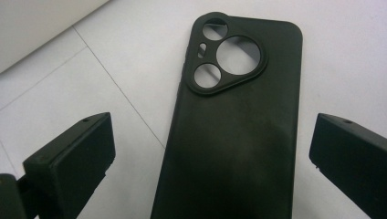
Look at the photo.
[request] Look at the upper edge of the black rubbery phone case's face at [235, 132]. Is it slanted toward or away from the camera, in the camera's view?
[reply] away from the camera
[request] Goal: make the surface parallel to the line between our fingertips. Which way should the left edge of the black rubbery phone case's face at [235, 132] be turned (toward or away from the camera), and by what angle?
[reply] turn it toward the camera by 4 deg
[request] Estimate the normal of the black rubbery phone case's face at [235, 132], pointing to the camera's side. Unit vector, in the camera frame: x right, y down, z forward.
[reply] [-0.05, -0.26, -0.97]
